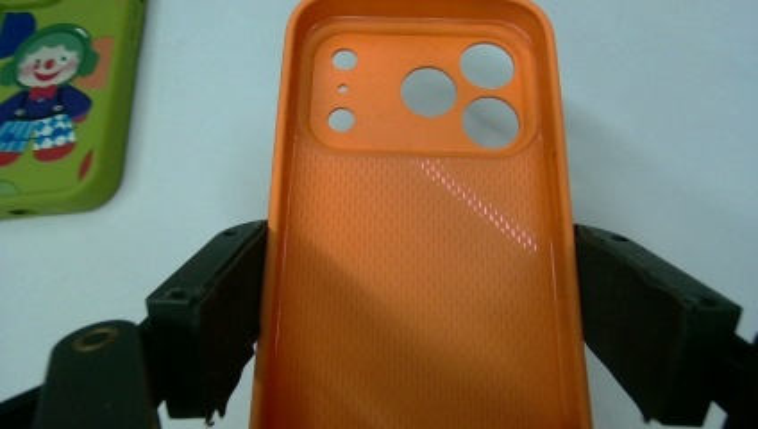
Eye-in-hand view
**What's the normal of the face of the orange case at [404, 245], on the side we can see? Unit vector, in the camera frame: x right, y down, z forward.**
x=0.01, y=-0.26, z=-0.96

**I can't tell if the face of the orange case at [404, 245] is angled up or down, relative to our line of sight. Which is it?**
Up.

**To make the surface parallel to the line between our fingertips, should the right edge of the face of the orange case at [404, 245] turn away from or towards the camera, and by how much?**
0 degrees.

